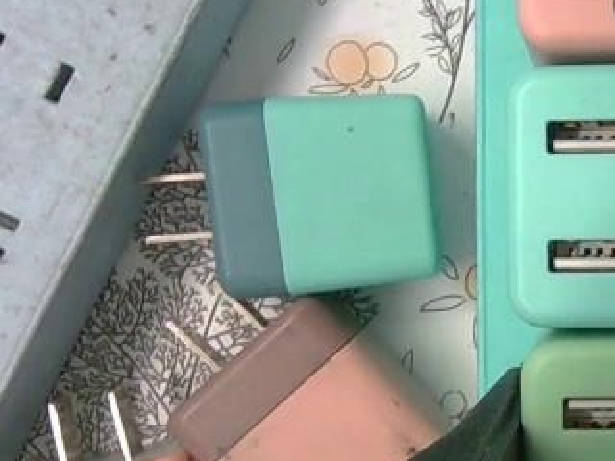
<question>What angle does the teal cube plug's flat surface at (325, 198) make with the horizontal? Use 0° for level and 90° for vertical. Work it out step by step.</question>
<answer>Normal (right, down, forward): (-0.41, -0.04, -0.91)
Up: (-0.21, -0.02, -0.98)
Result: 12°.</answer>
